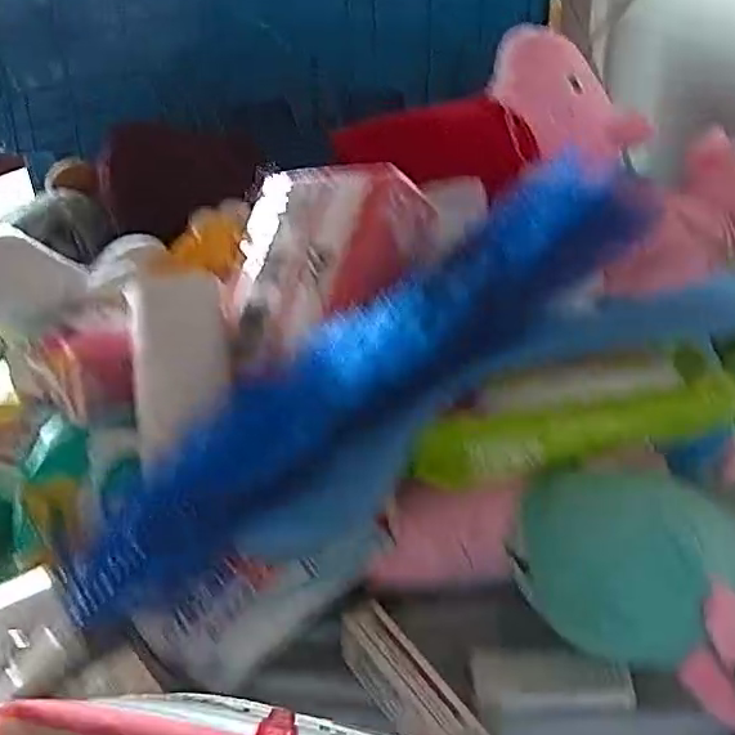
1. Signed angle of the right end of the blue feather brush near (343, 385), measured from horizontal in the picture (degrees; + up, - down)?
37
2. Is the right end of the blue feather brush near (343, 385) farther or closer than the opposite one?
Farther
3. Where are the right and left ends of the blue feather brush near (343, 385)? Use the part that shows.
(635, 176) and (61, 608)
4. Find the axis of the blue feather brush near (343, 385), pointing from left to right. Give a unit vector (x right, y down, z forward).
[0.75, -0.57, 0.33]
